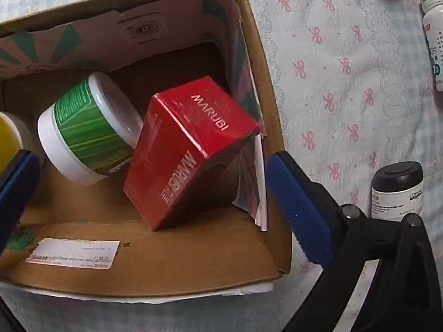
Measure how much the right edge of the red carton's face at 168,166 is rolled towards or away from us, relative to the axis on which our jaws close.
47° towards us
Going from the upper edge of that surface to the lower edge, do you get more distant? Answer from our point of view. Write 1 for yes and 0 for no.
1
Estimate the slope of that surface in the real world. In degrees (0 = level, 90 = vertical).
46°
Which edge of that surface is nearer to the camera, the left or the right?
the right edge
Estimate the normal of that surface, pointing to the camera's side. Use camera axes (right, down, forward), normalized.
[-0.56, 0.48, -0.67]
